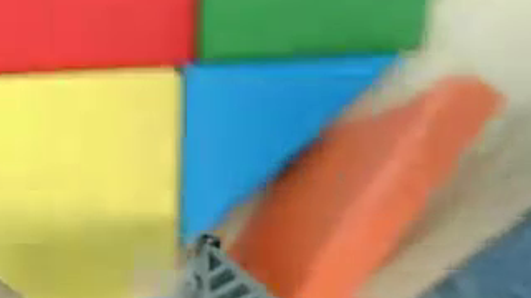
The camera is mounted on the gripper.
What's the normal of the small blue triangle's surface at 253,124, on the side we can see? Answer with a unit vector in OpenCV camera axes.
x=0.25, y=0.38, z=-0.89
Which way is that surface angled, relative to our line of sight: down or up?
down
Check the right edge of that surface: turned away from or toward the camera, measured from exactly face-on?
away
